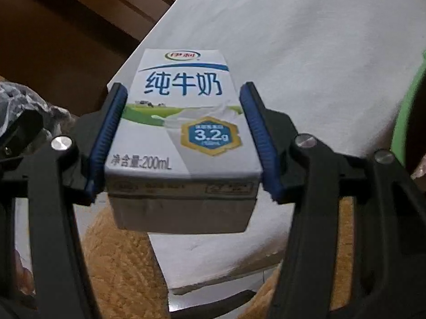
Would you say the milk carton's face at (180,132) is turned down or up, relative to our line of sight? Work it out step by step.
Normal (right, down, forward): x=0.05, y=-0.72, z=-0.70
Result: Up.
